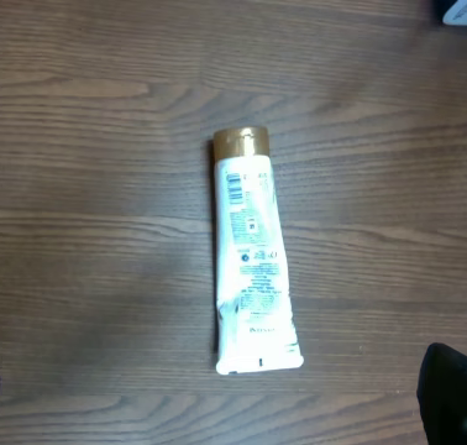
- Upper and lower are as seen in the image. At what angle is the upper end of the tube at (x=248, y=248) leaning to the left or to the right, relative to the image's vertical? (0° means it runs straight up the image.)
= Left by 4 deg.
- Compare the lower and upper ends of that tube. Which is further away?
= Lower.
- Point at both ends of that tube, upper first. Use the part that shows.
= (x=239, y=128) and (x=257, y=372)
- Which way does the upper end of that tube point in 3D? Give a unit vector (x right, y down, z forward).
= (-0.07, -0.99, -0.09)
